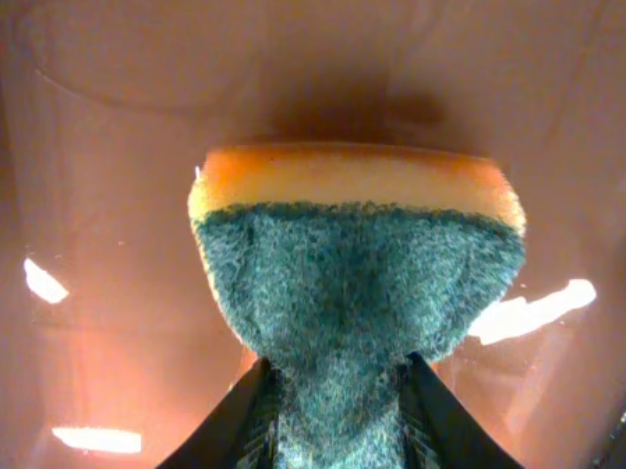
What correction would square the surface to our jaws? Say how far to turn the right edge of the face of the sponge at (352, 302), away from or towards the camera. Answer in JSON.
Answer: {"turn": "towards", "degrees": 1}
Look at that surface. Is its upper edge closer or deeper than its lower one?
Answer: closer
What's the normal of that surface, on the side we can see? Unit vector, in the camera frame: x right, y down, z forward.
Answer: (-0.05, 0.45, -0.89)
